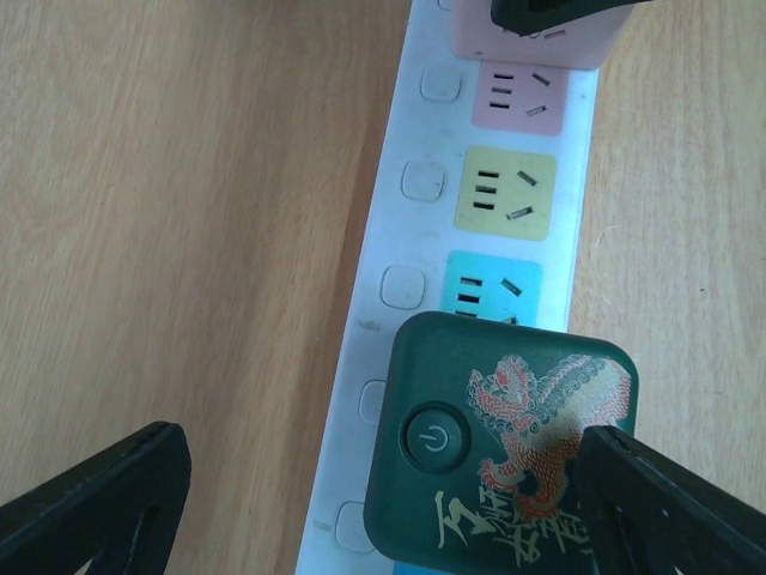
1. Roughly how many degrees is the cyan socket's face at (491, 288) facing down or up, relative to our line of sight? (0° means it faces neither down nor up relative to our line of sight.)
Up by 10°.
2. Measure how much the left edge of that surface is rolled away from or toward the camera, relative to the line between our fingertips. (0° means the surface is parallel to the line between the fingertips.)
Away from the camera by 5°.
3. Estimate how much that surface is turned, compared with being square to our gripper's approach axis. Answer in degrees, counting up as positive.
37
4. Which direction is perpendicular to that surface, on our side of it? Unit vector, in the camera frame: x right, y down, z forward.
(-0.10, -0.18, -0.98)
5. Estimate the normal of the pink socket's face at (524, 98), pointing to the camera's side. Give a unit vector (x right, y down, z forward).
(-0.09, -0.18, -0.98)
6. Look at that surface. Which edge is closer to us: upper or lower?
The lower edge.
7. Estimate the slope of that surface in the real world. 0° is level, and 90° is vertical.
1°.
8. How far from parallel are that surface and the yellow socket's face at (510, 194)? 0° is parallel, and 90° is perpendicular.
0°.
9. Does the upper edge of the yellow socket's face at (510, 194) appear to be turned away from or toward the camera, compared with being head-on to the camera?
Away from the camera.
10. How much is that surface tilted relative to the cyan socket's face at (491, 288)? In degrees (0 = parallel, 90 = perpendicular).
0°.
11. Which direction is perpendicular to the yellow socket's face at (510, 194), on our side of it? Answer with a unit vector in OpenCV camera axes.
(-0.09, -0.18, -0.98)
